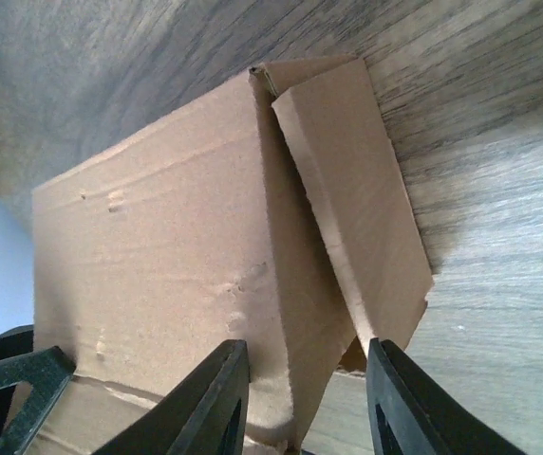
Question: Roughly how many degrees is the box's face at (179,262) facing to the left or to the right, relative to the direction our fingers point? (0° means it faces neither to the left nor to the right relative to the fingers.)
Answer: left by 40 deg

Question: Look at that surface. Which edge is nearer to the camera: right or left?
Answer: right

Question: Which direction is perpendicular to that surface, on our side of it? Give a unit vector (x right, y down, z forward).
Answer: x=-0.68, y=0.05, z=-0.73

